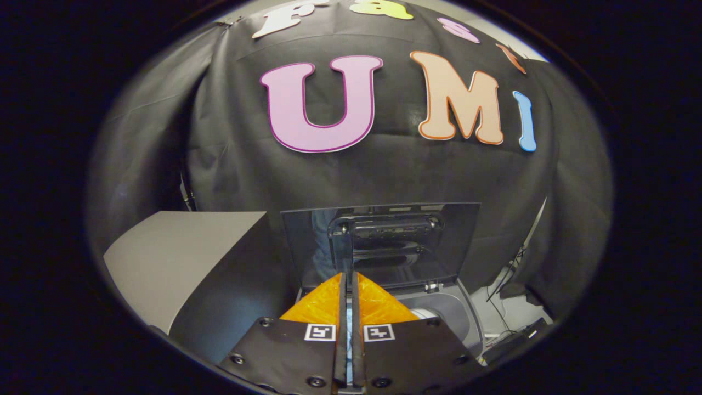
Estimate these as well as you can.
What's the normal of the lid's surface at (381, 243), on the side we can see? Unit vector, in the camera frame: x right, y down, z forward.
[-0.02, 0.32, -0.95]
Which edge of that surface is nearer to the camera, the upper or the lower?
Upper
